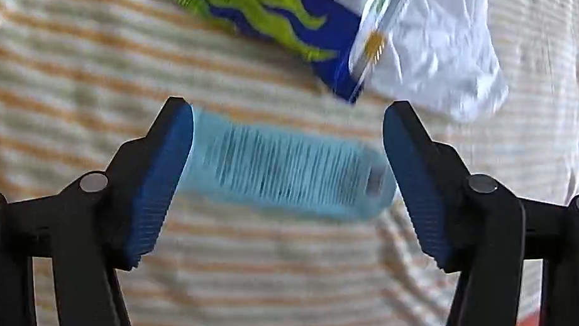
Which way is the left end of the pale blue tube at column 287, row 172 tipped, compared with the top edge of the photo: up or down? Up
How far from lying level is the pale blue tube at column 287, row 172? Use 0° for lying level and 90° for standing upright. 7°
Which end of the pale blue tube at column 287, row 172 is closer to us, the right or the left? Left
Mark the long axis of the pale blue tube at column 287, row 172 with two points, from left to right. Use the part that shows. column 181, row 147 and column 395, row 190
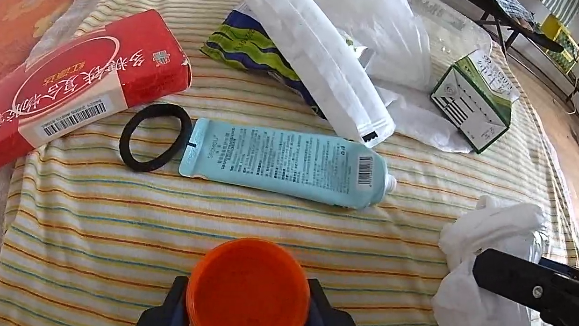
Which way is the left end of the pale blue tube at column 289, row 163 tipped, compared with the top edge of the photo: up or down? Up
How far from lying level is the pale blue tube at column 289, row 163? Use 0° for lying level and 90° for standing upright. 6°
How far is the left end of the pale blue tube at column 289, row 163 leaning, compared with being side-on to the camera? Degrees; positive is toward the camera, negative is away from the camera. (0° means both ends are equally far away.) 2
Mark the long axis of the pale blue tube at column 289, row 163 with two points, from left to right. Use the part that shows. column 183, row 144 and column 394, row 188
